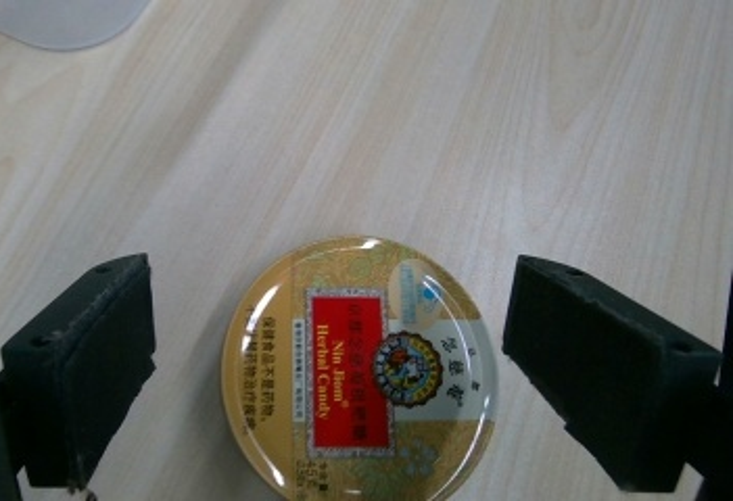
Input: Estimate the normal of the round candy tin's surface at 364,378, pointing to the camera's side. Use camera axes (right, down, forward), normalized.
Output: [0.22, -0.30, -0.93]
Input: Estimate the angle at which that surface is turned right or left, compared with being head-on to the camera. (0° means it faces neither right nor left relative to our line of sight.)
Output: Right by 13°
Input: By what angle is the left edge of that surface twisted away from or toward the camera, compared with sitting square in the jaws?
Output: Toward by 4°
